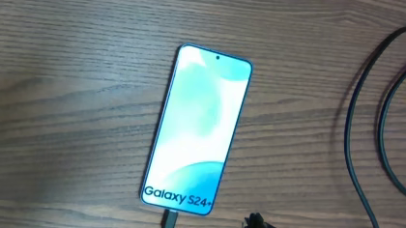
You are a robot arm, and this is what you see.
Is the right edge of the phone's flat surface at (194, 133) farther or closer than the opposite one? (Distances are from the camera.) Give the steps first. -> Normal (right, down, forward): (0.38, 0.09, -0.92)
Result: Farther
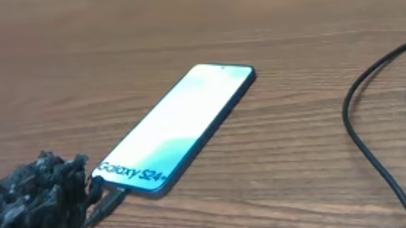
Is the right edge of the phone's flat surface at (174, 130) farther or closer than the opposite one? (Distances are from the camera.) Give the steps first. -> Normal (right, down, forward): (-0.33, -0.76, -0.56)
Result: Closer
